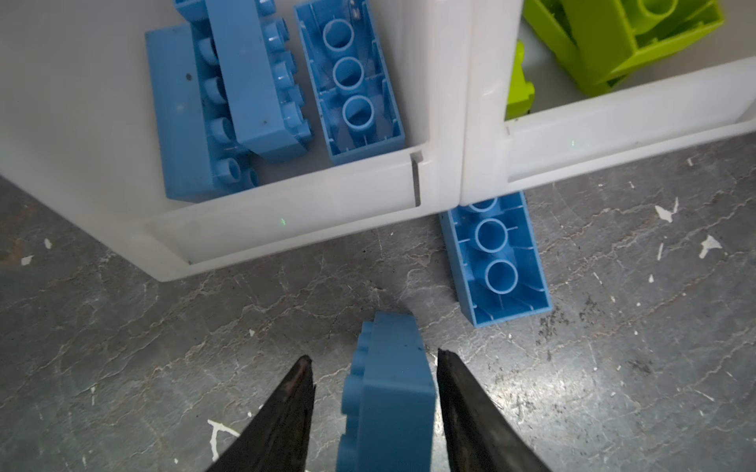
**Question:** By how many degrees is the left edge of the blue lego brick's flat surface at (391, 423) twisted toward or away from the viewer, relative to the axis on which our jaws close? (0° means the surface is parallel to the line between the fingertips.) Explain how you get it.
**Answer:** Normal (right, down, forward): x=-0.03, y=0.03, z=-1.00
Line between the fingertips: x=1.00, y=0.00, z=0.01
Result: 2 degrees away

